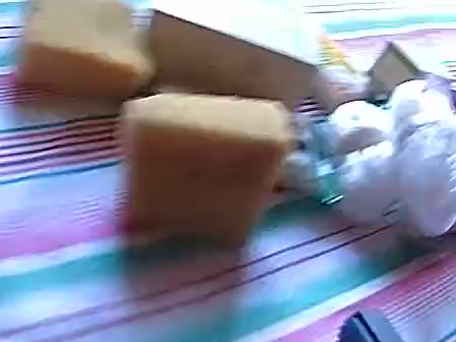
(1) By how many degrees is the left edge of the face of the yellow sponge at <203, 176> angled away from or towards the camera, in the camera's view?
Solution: 3 deg towards
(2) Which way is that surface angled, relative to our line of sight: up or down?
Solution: down
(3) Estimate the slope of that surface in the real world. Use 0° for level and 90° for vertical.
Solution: 88 deg
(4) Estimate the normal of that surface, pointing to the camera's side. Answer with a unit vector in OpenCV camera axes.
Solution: [0.06, 0.74, -0.67]
